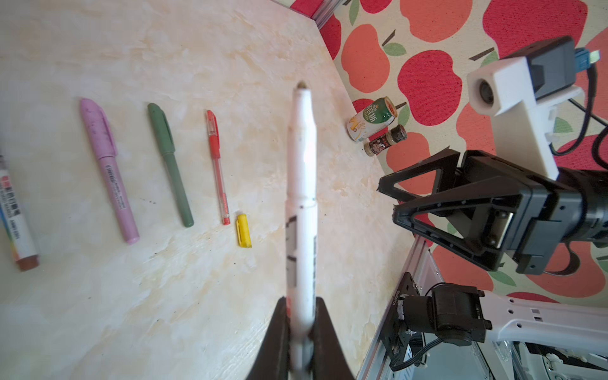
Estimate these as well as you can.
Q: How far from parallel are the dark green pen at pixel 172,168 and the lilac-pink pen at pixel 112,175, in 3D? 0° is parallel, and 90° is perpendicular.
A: 1 degree.
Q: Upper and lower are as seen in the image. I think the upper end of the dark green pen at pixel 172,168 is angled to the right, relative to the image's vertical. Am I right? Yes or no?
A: No.
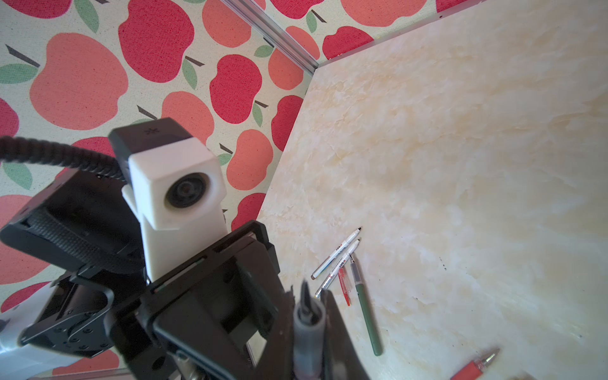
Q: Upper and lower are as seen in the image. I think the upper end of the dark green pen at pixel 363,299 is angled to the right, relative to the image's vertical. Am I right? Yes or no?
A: No.
